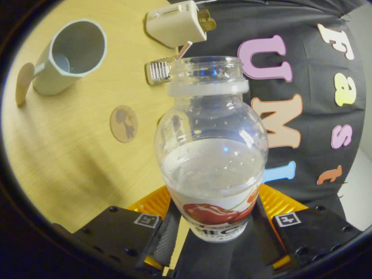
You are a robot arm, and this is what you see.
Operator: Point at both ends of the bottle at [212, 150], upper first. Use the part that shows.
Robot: [211, 56] and [216, 242]
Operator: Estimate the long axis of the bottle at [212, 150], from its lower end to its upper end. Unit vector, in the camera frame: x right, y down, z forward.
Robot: x=-0.04, y=-0.99, z=-0.15
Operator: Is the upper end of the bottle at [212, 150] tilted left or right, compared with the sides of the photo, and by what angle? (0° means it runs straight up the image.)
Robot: 2° left
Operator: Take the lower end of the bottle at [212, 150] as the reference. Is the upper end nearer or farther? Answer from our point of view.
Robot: Nearer
